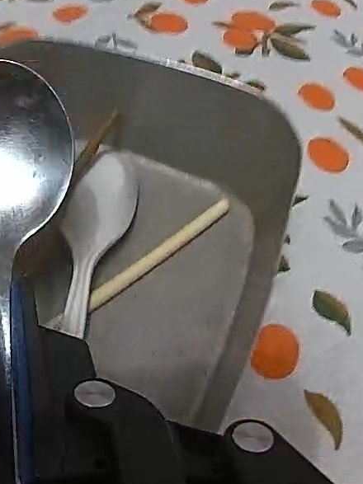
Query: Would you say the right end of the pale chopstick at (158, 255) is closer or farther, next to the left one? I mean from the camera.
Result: Farther.
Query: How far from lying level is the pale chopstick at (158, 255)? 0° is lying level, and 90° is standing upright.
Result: 1 degree.
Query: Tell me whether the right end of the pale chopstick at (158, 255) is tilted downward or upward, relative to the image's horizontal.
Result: Up.
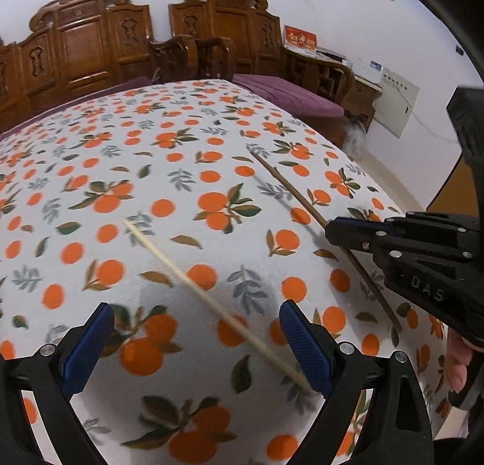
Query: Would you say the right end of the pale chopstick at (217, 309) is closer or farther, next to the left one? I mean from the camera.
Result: Closer.
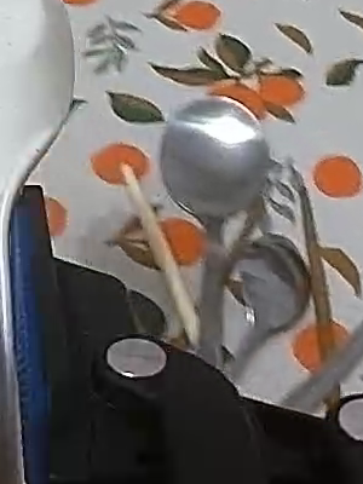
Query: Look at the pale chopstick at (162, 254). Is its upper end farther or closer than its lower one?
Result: Farther.
